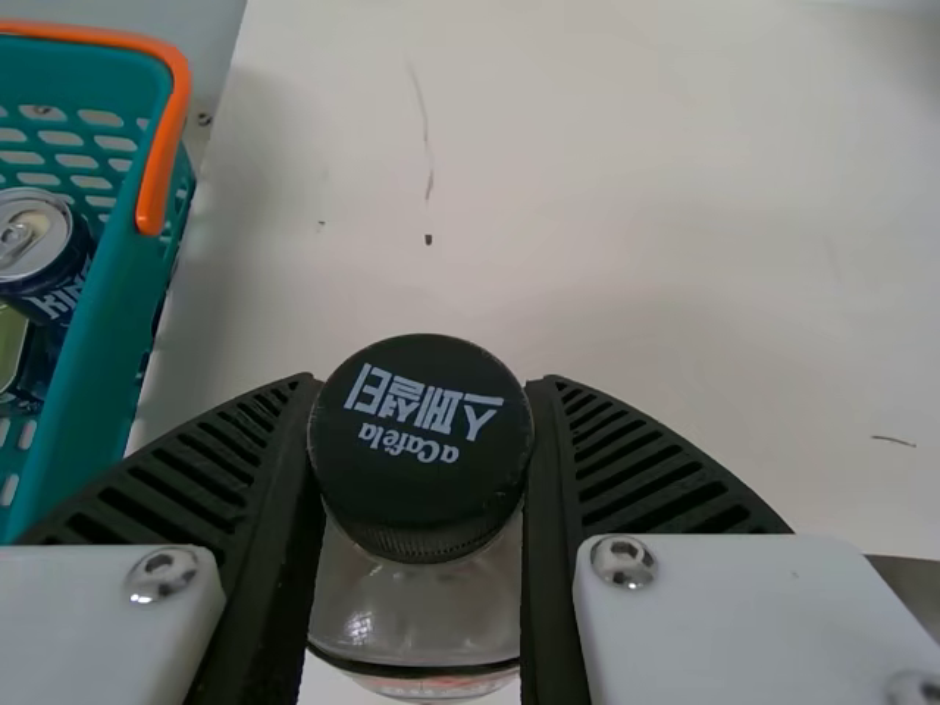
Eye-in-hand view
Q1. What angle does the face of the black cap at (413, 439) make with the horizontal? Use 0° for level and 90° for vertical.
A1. 16°

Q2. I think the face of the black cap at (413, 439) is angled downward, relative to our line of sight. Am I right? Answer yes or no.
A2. No

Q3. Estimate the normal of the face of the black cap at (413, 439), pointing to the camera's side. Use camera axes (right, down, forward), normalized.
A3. x=0.01, y=-0.60, z=-0.80

